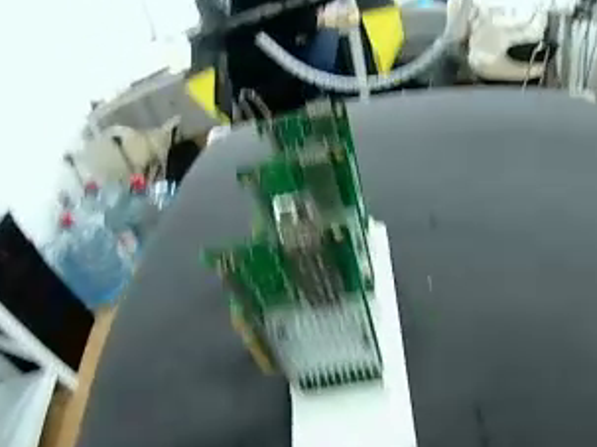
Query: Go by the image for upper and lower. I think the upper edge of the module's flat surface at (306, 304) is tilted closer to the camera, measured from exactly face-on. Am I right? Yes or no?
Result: yes
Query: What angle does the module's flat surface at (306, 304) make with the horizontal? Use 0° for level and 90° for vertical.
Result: 88 degrees
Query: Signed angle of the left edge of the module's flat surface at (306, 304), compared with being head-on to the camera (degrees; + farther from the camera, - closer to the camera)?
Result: 1
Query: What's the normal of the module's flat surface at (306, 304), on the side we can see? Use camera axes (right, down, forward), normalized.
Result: x=-0.04, y=0.54, z=-0.84
